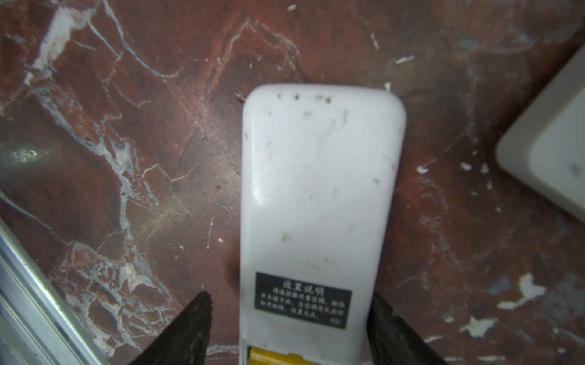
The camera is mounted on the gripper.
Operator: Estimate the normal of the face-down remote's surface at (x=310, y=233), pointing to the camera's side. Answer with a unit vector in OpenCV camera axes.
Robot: (-0.13, 0.21, -0.97)
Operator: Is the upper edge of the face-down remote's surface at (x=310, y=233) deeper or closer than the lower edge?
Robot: Closer
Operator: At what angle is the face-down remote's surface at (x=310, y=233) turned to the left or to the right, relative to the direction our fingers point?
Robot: 10 deg to the left
